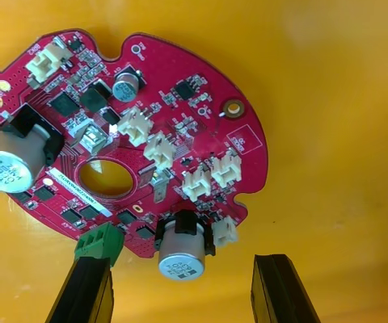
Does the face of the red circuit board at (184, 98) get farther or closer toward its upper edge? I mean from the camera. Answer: closer
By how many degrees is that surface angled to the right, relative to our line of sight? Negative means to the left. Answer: -2
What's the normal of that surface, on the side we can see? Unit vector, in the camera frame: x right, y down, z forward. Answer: x=-0.01, y=0.67, z=-0.74
